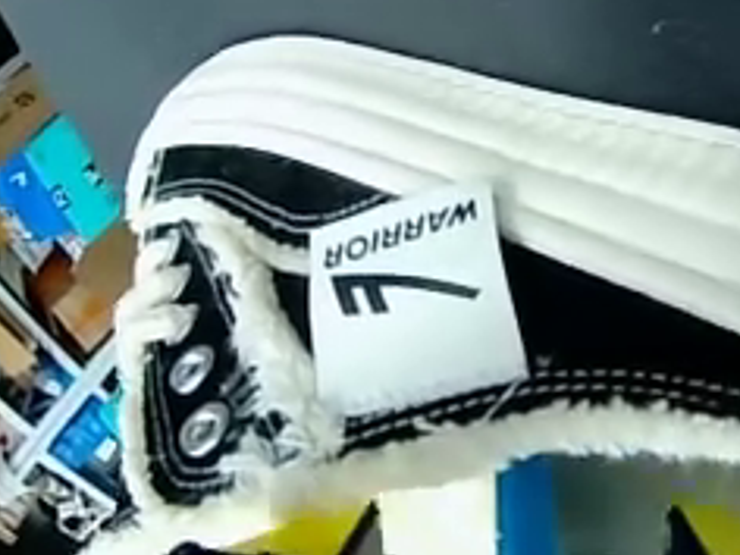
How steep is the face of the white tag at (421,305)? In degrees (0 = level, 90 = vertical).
71°
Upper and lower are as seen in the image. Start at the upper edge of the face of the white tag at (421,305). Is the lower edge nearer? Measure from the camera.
Yes
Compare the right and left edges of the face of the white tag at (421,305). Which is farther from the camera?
The left edge
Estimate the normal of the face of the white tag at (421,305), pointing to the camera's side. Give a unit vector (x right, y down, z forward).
[-0.52, -0.37, -0.77]
